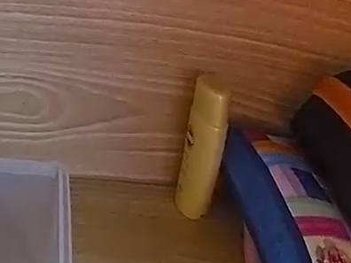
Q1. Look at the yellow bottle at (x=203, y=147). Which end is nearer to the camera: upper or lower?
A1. the upper end

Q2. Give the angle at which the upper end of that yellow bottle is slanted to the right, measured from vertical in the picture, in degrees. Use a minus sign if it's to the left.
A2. 9

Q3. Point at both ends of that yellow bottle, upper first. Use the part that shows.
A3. (x=213, y=76) and (x=189, y=218)

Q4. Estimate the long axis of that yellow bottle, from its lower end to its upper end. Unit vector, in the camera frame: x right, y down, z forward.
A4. [0.15, -0.92, -0.36]

